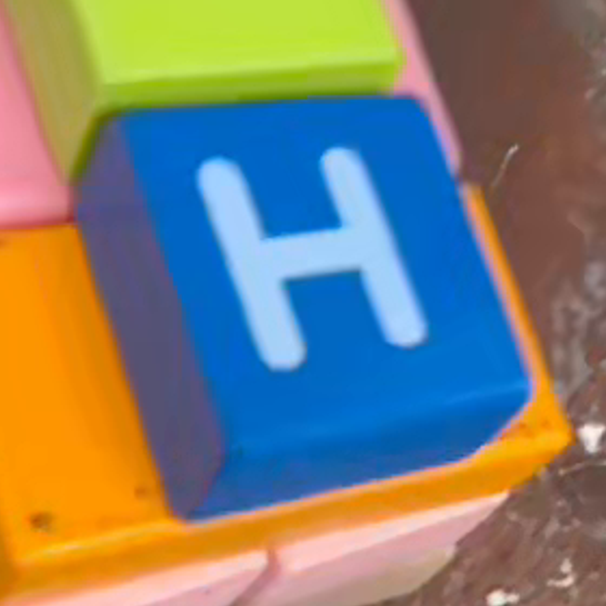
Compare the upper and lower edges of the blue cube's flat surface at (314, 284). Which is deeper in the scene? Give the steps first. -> Normal (right, down, forward): x=0.35, y=-0.45, z=-0.82
Result: upper
